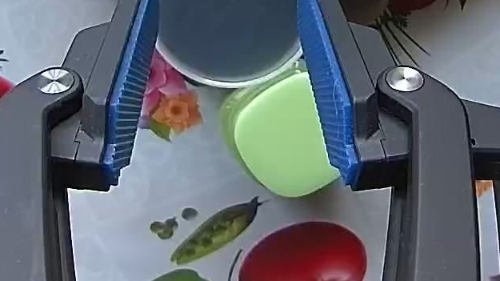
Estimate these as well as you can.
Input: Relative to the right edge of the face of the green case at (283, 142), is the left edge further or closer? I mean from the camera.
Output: closer
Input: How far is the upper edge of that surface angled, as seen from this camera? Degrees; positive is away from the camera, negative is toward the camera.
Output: -11
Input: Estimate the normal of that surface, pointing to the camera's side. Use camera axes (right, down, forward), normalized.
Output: (0.10, 0.19, -0.98)
